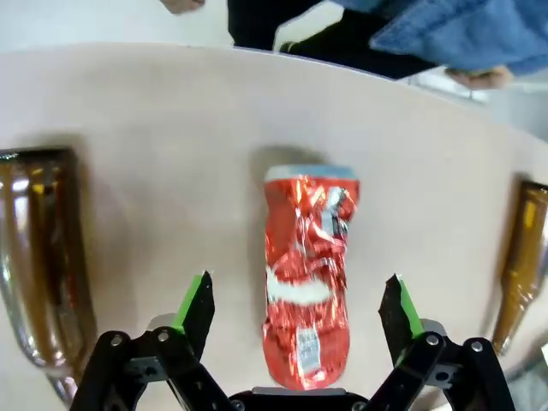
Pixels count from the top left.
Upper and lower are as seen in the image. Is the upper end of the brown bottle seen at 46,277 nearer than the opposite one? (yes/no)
yes
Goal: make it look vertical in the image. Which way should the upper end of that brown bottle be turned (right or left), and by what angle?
turn it 8° right
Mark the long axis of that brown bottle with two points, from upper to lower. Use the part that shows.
40,148 and 76,403
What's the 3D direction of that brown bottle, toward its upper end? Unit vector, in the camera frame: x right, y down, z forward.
x=0.14, y=-0.97, z=-0.19
